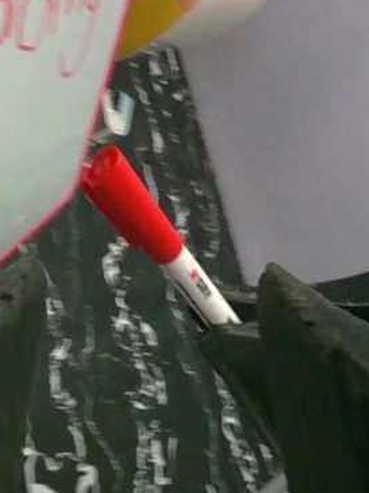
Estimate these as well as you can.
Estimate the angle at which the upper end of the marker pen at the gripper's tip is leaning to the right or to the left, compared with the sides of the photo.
40° to the left.
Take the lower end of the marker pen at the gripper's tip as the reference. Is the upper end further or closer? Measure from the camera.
Closer.
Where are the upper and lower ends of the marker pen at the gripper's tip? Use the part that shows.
column 89, row 160 and column 230, row 328
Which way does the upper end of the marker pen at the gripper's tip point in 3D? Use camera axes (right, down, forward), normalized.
x=-0.43, y=-0.54, z=-0.72
